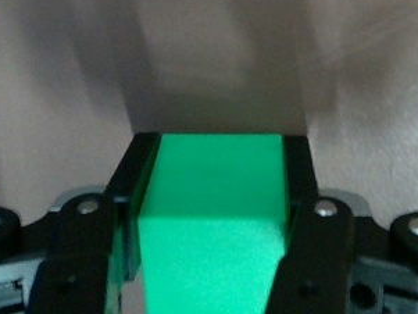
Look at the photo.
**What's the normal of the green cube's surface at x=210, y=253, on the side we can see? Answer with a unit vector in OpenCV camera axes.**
(-0.07, 0.53, -0.84)

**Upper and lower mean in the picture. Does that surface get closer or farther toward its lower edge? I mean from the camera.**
Farther.

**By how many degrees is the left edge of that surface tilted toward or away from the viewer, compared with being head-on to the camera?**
Away by 5°.

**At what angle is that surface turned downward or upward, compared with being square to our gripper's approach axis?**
Down by 10°.

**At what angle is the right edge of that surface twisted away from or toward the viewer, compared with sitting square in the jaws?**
0°.

